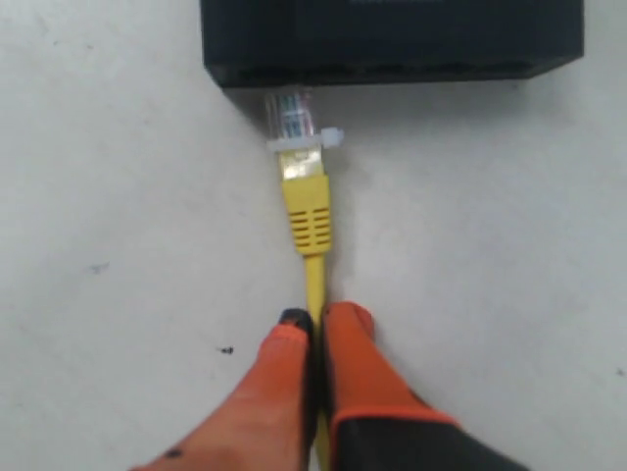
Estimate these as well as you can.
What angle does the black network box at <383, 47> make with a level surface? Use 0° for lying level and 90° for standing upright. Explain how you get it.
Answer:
Ends: right <584, 42>; left <204, 51>
Axis, left to right (right, down, forward): (1.00, -0.04, 0.05)
Up: (0.07, 0.10, -0.99)
Result: 1°
